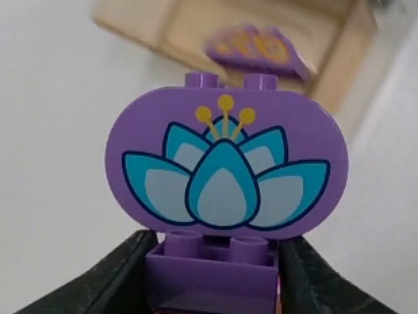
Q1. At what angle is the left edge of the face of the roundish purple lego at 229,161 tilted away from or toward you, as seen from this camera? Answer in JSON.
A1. {"direction": "away", "degrees": 7}

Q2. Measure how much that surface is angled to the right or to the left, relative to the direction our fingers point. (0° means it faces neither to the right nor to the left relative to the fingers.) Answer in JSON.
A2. {"direction": "left", "degrees": 8}

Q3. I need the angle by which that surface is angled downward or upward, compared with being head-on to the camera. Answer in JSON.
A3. {"direction": "down", "degrees": 4}

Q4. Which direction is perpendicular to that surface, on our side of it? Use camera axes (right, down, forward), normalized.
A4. (-0.15, 0.07, -0.99)

